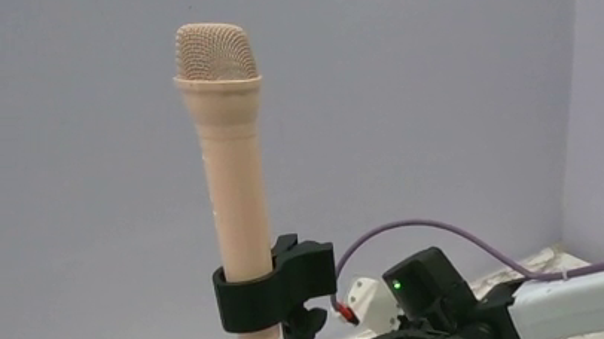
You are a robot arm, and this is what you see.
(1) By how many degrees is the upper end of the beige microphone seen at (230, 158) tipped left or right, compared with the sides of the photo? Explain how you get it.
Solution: Ends: upper (209, 24); lower (250, 280)
Result: left by 9°
